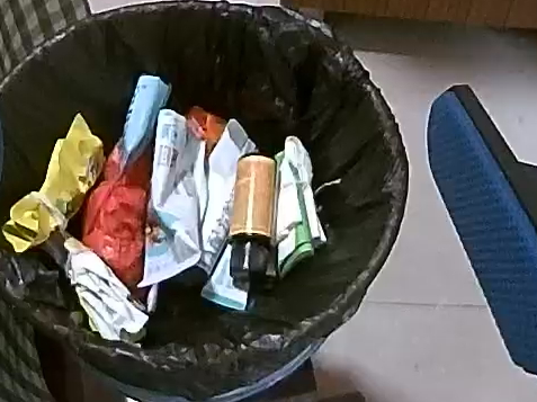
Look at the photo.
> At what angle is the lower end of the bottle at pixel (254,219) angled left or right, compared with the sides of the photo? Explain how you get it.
Ends: lower (252,289); upper (256,150)
Result: 2° left.
